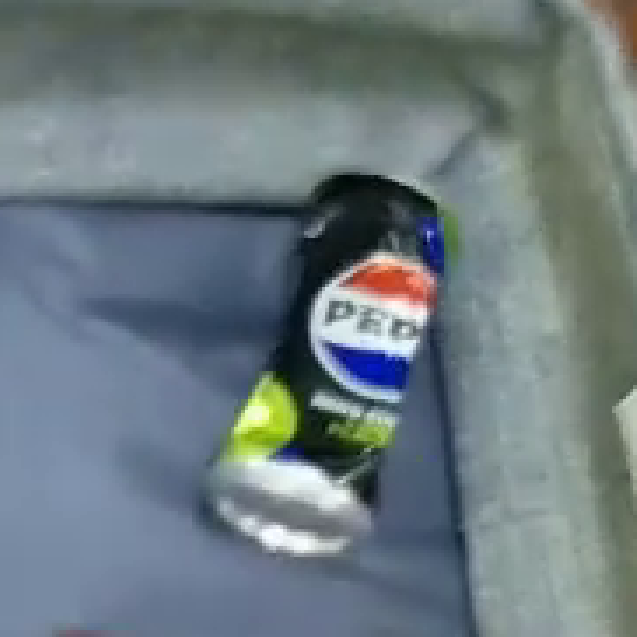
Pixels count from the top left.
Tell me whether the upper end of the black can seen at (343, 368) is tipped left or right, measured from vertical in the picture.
Right

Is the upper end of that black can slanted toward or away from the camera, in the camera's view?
Away

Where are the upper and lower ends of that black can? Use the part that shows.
(401, 182) and (283, 554)

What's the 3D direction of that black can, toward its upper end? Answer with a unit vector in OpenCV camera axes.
(0.28, -0.83, 0.48)

